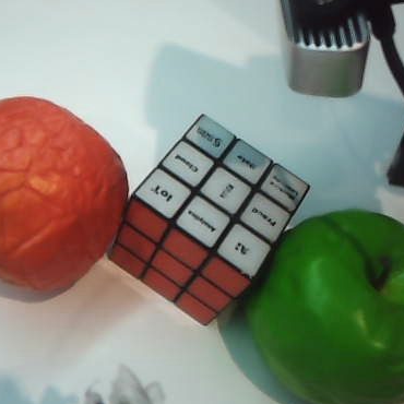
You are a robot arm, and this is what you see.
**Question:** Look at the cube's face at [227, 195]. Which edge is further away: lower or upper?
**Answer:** upper

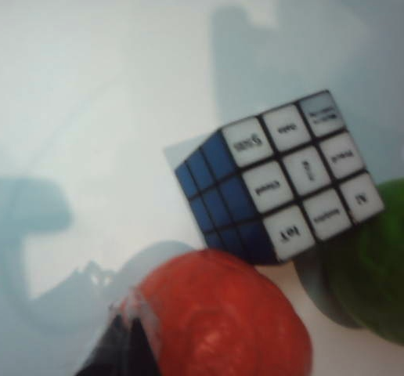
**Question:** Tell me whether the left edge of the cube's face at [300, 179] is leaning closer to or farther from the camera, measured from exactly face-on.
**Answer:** closer

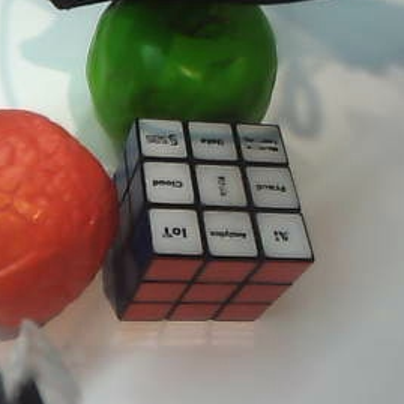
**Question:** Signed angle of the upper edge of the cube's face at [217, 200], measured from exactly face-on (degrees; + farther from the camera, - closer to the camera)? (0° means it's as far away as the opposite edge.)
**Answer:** 31

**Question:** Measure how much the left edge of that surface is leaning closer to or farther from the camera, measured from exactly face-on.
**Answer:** closer by 22°

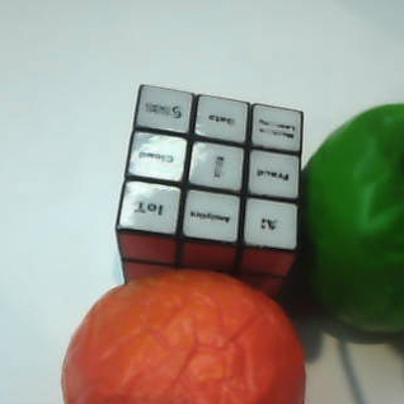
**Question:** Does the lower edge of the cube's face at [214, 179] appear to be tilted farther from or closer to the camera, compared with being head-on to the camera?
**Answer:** closer

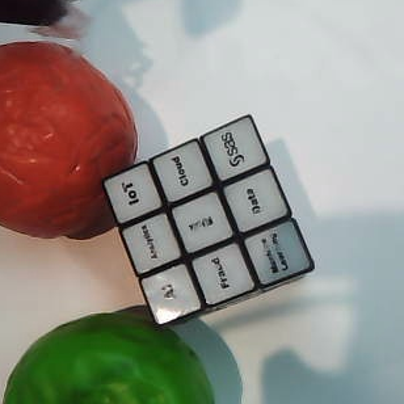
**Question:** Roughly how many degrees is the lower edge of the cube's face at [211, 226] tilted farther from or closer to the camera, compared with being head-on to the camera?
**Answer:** closer by 6°

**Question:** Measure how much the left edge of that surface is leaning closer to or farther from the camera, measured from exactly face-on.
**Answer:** farther by 5°

